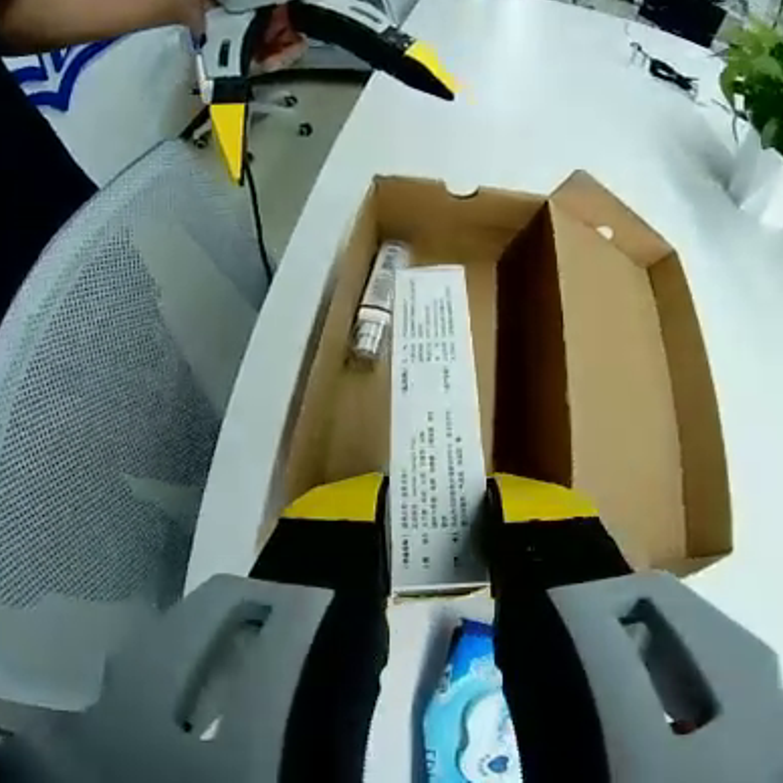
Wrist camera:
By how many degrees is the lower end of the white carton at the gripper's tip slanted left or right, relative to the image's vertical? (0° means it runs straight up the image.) Right by 2°.
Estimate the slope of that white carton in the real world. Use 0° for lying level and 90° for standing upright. 8°.
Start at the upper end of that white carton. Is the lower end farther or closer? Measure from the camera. Closer.
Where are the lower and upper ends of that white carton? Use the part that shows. column 439, row 594 and column 429, row 267
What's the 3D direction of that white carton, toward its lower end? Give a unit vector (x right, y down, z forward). x=-0.03, y=0.85, z=-0.53
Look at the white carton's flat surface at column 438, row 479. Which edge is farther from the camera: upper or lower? Upper.
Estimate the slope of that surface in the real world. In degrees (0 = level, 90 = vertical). 10°.
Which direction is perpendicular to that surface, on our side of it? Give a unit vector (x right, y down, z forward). x=-0.10, y=-0.54, z=-0.83
